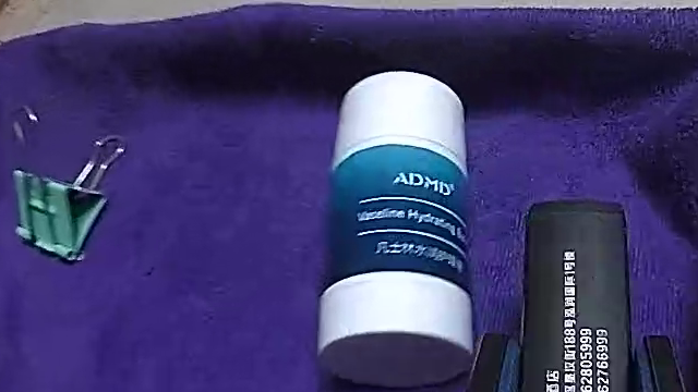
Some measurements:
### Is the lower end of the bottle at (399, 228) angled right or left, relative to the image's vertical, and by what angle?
0 degrees

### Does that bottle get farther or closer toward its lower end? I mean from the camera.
Closer

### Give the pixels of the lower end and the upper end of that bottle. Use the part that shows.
(403, 386) and (402, 71)

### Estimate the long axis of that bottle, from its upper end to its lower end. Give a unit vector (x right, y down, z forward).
(-0.05, 0.83, -0.55)

